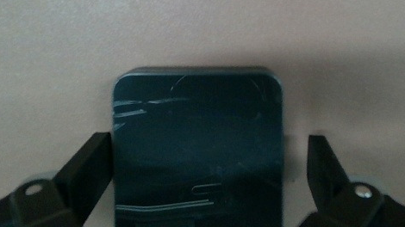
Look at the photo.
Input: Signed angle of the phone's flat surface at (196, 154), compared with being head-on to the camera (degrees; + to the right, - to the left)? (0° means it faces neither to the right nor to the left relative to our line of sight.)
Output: -6
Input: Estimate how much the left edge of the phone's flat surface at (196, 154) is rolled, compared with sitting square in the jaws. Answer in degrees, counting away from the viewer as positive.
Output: 0
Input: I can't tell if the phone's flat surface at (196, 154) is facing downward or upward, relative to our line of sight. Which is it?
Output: downward
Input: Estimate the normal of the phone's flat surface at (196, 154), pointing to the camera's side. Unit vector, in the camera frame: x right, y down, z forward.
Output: (-0.08, 0.25, -0.97)
